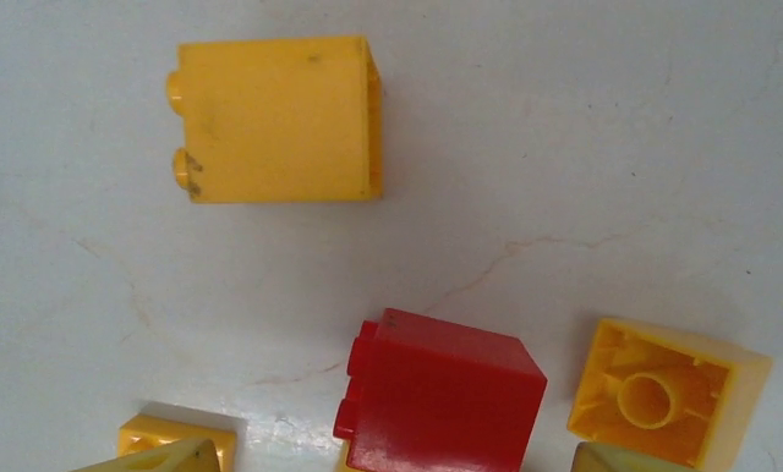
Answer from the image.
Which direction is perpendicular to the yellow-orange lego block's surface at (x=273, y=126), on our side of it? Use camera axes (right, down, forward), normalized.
[-0.07, 0.08, -0.99]
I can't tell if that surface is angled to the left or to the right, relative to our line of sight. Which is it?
left
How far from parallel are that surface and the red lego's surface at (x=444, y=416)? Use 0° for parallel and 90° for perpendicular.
1°
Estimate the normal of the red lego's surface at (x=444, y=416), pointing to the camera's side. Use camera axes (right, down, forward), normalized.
[-0.10, 0.06, -0.99]
